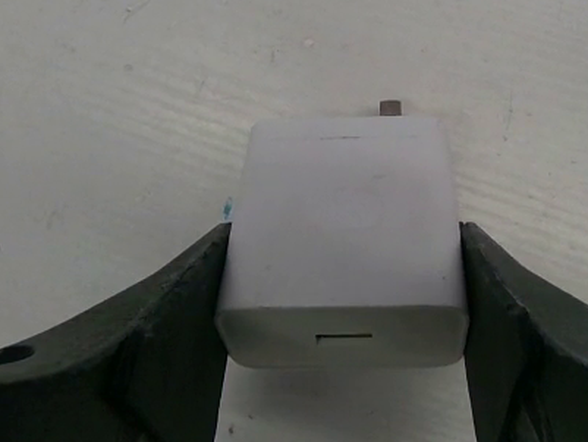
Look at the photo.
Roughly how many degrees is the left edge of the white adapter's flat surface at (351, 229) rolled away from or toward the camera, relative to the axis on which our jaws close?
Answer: 0°
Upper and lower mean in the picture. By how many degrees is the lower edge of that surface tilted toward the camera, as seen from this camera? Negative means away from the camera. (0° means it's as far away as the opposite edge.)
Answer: 32
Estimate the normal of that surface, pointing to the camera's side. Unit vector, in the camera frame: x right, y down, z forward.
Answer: x=-0.11, y=-0.54, z=-0.83
